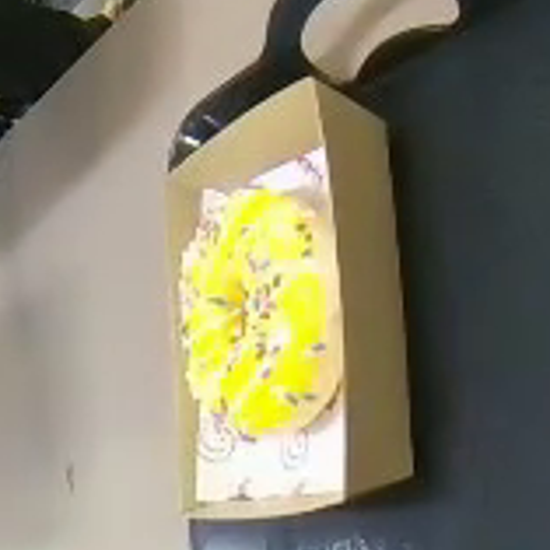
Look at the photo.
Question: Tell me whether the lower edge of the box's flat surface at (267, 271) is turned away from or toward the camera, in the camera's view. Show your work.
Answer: Normal (right, down, forward): x=-0.84, y=-0.12, z=-0.53
Result: Toward.

